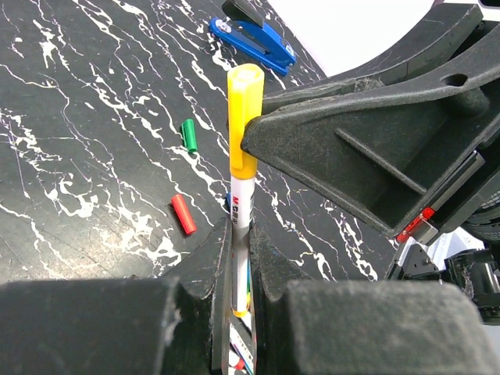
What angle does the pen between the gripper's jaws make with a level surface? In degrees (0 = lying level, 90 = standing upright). 52 degrees
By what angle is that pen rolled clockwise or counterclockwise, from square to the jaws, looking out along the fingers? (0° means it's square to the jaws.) 1 degree clockwise
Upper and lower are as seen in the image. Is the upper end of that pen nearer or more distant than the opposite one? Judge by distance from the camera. Nearer
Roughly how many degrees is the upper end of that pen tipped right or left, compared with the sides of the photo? 1 degree right
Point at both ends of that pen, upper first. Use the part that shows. (x=242, y=64) and (x=240, y=316)
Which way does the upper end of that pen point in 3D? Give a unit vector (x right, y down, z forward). [0.03, -0.80, -0.60]
